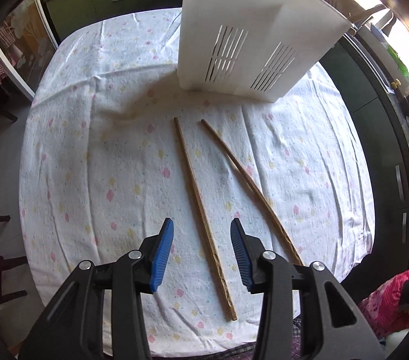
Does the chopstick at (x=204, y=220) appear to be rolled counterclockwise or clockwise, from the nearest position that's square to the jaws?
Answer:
Counterclockwise
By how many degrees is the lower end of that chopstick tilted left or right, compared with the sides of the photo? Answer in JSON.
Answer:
{"direction": "right", "degrees": 16}
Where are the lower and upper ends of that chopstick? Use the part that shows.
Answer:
(x=234, y=320) and (x=175, y=117)
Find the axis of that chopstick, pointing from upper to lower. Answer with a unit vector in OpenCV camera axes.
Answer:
[0.28, 0.95, -0.15]
